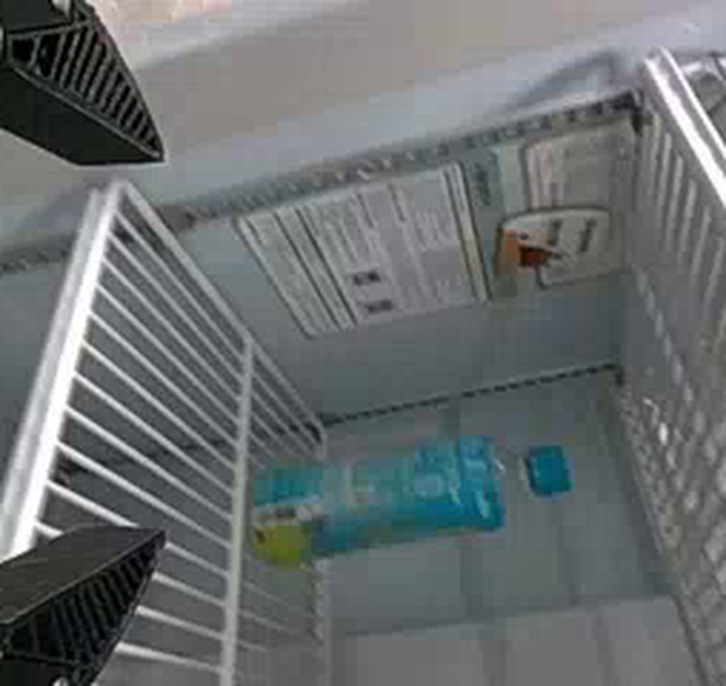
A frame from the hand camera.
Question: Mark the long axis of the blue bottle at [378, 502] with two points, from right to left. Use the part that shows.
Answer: [501, 478] and [252, 526]

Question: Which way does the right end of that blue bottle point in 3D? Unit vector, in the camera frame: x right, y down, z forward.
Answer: x=0.95, y=-0.23, z=-0.22

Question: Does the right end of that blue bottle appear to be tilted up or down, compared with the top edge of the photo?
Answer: up

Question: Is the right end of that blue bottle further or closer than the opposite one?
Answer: closer

